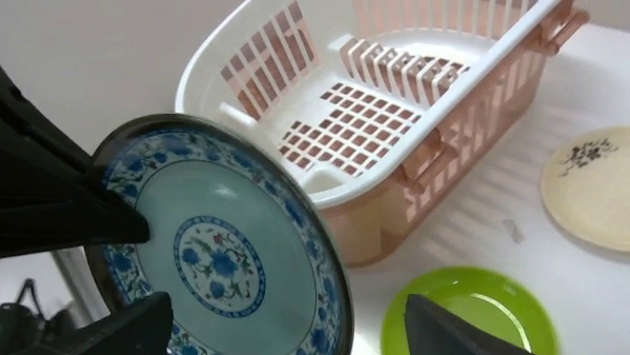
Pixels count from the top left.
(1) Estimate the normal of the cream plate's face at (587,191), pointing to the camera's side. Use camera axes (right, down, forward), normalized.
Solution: x=-0.29, y=-0.61, z=-0.74
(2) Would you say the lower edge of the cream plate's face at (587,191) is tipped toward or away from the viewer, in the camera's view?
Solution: Toward the viewer.
